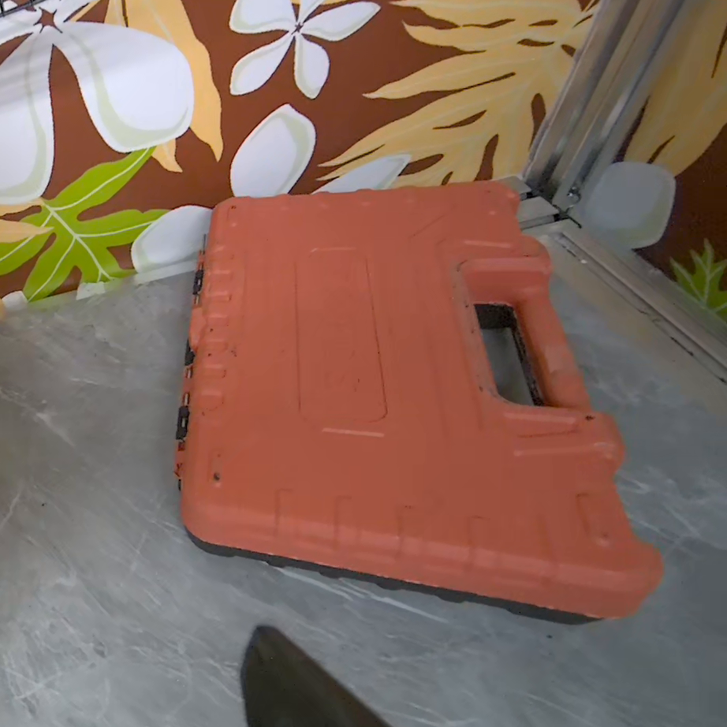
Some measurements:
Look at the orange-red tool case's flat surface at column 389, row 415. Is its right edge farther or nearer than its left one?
Farther
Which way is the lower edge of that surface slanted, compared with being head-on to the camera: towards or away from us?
Towards
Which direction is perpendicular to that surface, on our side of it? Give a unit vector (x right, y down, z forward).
(0.18, -0.62, -0.76)
